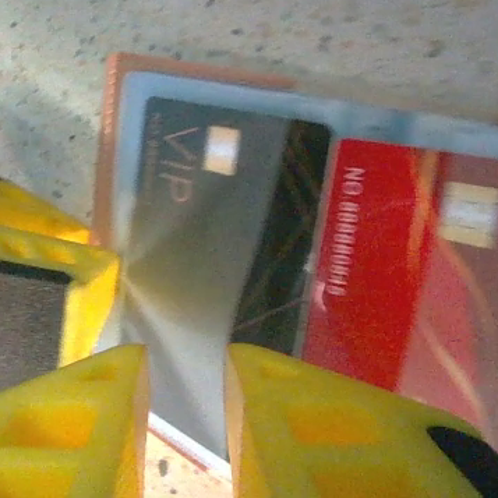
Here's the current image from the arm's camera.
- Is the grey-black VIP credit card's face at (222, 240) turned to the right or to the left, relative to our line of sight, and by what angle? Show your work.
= Normal (right, down, forward): x=-0.53, y=0.15, z=-0.83
Result: 35 deg to the left
